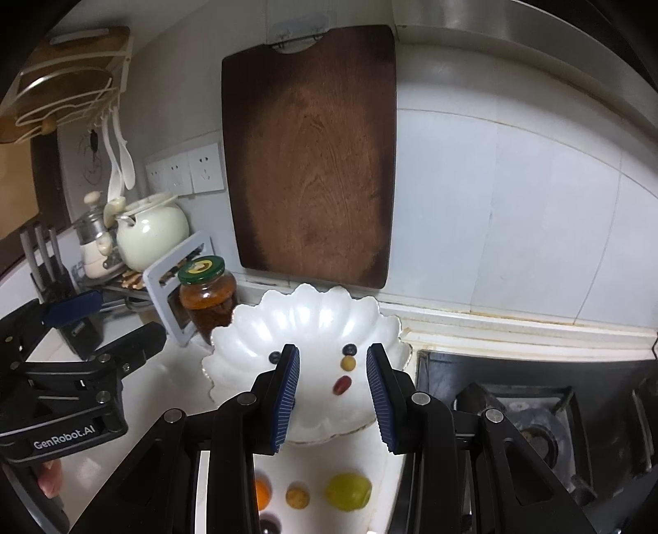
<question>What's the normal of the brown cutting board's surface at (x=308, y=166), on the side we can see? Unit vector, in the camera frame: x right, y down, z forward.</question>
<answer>(-0.32, 0.45, -0.83)</answer>
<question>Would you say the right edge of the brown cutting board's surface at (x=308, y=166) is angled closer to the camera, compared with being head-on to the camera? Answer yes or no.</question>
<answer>yes</answer>
